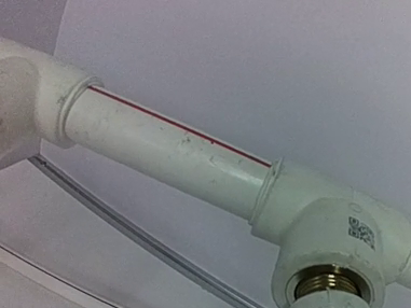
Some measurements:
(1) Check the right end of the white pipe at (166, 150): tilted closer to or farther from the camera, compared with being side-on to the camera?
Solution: closer
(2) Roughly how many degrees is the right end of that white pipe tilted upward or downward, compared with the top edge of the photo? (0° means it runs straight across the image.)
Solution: down by 25°
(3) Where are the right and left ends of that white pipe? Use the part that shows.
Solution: (260, 193) and (72, 107)
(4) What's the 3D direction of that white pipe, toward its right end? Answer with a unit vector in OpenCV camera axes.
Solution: (0.90, 0.41, -0.16)
